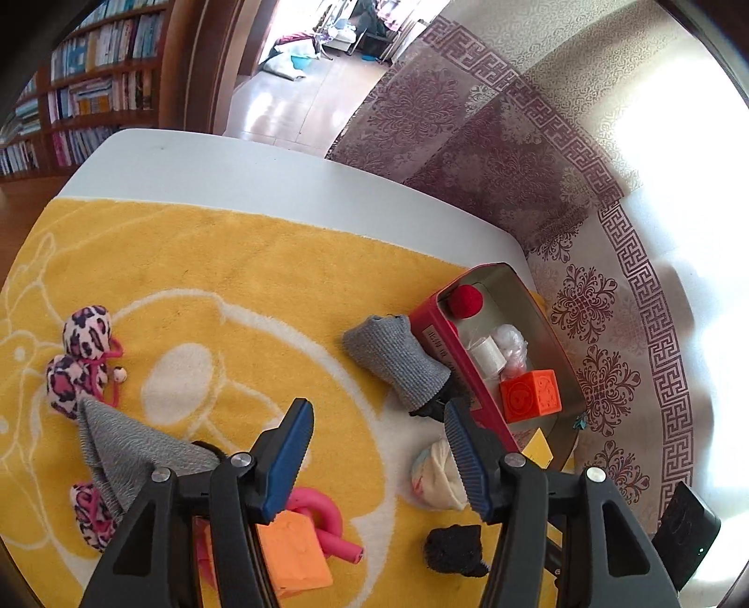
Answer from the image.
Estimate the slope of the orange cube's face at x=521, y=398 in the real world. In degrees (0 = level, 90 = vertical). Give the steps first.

Normal (right, down, forward): (-0.91, -0.12, -0.39)
Up: (0.43, -0.47, -0.77)
Result: 88 degrees.

